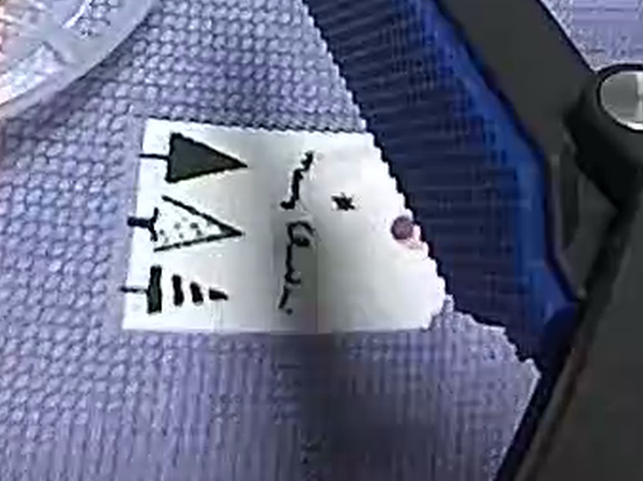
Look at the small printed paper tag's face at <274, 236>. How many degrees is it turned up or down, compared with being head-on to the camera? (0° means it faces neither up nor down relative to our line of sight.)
Up by 10°
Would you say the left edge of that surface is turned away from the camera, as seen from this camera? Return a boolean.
False
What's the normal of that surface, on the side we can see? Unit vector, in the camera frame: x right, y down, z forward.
[0.41, -0.16, -0.90]
